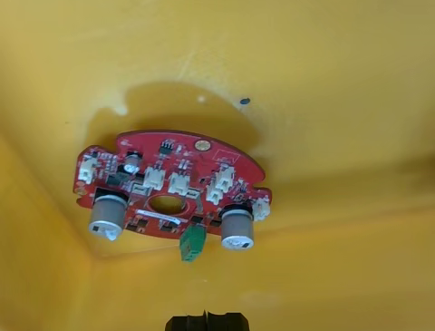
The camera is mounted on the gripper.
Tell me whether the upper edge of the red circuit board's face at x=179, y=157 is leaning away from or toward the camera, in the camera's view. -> Toward
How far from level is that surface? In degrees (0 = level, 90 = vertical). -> 8°
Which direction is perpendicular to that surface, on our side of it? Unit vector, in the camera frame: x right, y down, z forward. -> x=-0.01, y=0.78, z=-0.63
